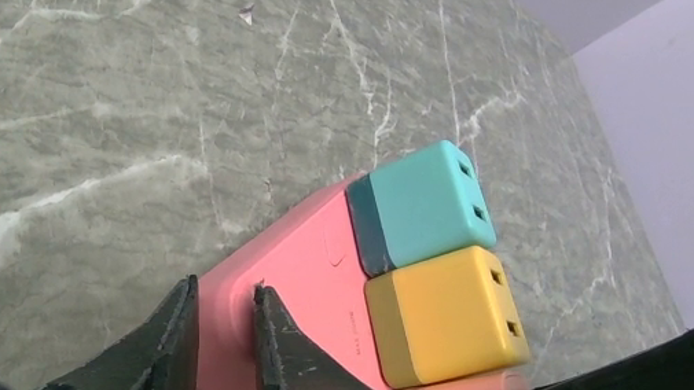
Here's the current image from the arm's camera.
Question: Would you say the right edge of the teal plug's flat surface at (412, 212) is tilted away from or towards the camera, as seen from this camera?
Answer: Towards

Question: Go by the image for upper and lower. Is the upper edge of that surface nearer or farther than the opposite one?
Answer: Farther

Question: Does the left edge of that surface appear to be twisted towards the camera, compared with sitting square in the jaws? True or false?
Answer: False

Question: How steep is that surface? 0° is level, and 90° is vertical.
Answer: 74 deg

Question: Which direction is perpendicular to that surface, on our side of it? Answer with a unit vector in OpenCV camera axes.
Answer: [-0.43, -0.23, -0.87]

